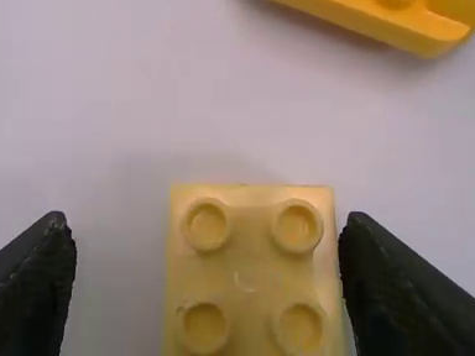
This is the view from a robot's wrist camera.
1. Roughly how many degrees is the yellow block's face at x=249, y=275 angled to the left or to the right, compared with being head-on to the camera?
Right by 3°.
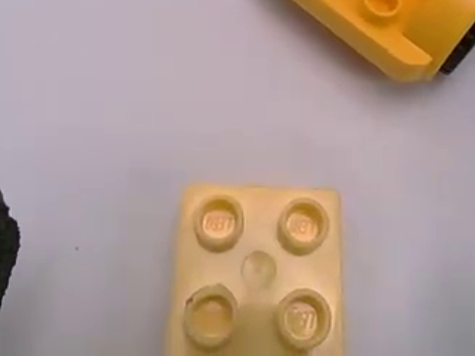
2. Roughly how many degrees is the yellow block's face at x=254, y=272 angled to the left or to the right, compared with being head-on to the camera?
Right by 3°.
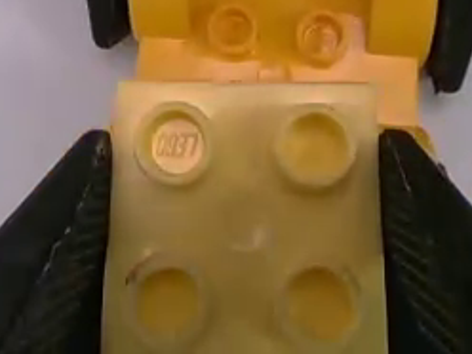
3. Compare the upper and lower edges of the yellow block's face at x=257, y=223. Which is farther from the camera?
Lower.
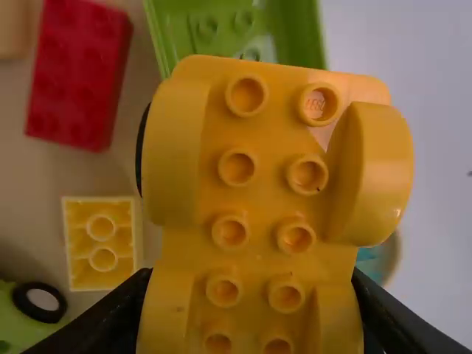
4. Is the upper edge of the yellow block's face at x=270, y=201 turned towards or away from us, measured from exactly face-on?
Towards.
